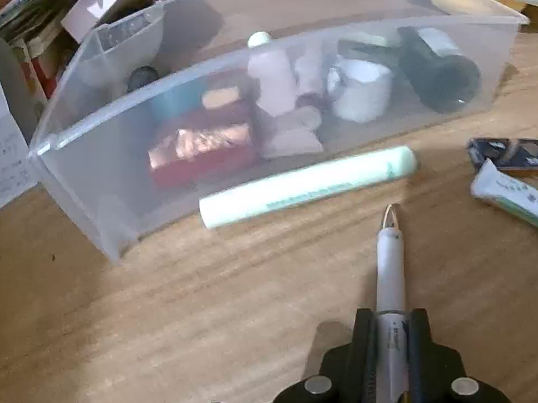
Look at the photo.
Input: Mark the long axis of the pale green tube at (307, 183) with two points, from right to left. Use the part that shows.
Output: (417, 157) and (200, 214)
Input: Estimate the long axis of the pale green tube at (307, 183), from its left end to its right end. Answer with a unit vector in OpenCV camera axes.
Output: [0.96, -0.26, 0.00]
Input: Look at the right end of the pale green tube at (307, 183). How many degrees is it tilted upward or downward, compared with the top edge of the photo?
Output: Upward by 15 degrees
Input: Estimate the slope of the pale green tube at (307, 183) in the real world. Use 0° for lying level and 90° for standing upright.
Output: 2 degrees
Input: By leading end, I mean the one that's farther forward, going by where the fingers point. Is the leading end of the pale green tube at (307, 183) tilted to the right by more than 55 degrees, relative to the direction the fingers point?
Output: Yes
